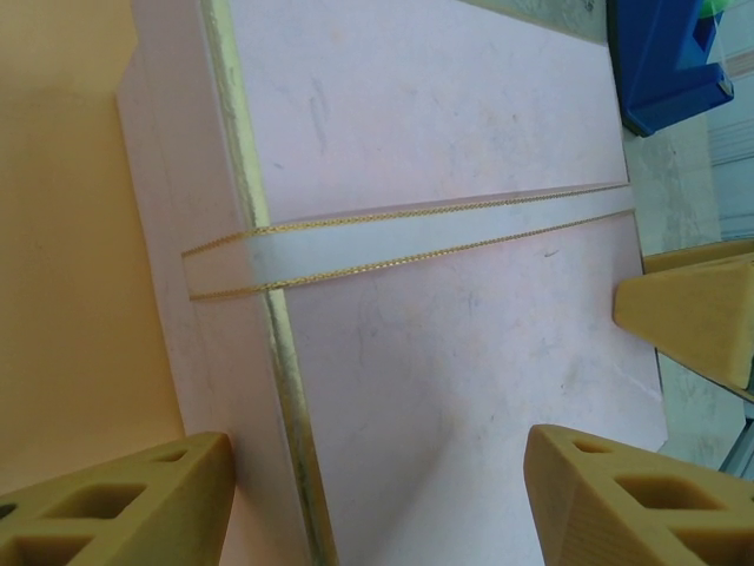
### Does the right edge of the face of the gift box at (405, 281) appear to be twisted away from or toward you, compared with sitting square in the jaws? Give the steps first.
Normal (right, down, forward): x=0.63, y=-0.06, z=-0.78
Line between the fingertips: x=1.00, y=0.01, z=0.00
Result: away from me

